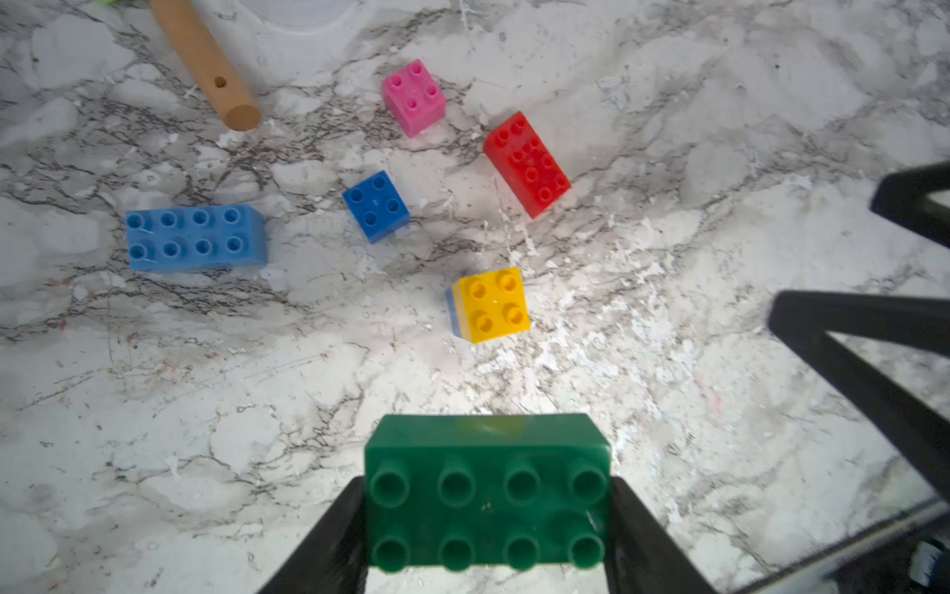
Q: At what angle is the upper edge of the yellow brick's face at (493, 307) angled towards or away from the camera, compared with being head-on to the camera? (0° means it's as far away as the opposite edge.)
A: 2 degrees towards
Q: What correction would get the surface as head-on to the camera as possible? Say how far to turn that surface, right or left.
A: Turn it 11 degrees left
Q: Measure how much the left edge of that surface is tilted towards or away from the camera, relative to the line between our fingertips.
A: 8 degrees towards
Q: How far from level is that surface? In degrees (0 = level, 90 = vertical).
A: 5 degrees
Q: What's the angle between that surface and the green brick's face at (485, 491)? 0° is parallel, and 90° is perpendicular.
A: 12 degrees
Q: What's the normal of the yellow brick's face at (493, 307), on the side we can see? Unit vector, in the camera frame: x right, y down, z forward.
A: (0.13, 0.00, -0.99)
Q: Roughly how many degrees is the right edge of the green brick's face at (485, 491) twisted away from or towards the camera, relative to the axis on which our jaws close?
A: 1 degree towards
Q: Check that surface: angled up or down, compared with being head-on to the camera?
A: Down
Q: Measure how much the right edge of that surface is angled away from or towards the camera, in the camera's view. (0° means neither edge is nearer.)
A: 1 degree towards
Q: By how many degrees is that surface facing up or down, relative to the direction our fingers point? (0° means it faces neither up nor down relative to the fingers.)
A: 19 degrees up
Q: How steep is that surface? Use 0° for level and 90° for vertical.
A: 17 degrees
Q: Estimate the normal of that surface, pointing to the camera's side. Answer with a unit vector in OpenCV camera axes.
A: (-0.04, 0.13, -0.99)
